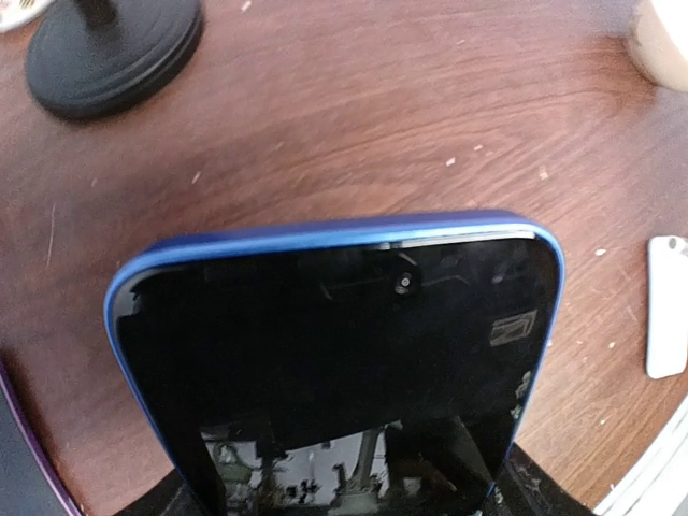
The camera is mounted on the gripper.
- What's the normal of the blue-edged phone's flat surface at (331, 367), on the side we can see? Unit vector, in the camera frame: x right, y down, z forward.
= [0.09, 0.33, -0.94]
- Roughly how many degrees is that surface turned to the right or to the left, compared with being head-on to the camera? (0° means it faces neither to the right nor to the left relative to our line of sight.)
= 4° right
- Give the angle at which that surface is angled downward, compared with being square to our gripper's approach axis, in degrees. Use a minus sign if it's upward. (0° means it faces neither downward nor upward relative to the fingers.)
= -3
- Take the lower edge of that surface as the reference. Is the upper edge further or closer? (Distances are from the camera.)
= Closer
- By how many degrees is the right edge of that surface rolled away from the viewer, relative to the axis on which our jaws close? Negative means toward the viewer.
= 7
